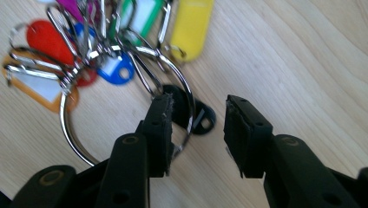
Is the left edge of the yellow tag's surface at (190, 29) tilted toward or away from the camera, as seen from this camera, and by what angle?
away from the camera by 2 degrees

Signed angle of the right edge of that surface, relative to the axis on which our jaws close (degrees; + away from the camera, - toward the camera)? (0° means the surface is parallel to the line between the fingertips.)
-4

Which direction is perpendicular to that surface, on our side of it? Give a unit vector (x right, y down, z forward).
(-0.06, 0.03, -1.00)

